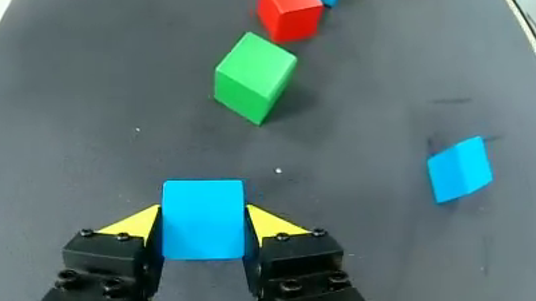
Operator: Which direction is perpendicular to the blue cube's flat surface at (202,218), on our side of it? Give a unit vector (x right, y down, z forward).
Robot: [0.24, -0.32, -0.92]
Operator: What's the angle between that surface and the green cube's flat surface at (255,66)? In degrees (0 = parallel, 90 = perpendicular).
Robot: 4°
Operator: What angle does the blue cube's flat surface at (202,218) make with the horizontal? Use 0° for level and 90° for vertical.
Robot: 4°
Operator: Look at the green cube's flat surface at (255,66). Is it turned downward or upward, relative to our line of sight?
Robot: up
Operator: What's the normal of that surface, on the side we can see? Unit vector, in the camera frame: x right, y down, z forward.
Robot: [0.18, -0.30, -0.94]
